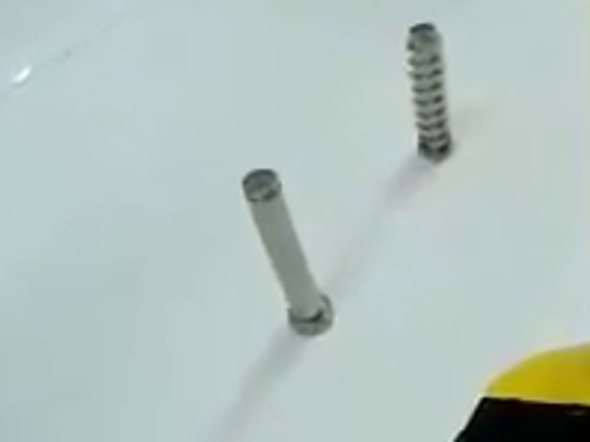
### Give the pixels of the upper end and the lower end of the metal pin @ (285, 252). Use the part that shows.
(255, 169) and (319, 333)

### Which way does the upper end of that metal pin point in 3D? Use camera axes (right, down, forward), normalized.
x=-0.25, y=-0.74, z=-0.63

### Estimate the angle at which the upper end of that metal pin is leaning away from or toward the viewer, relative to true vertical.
1 deg toward the viewer.

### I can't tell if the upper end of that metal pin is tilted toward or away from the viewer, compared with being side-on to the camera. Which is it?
Toward the viewer.

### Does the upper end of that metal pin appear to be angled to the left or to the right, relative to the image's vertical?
To the left.

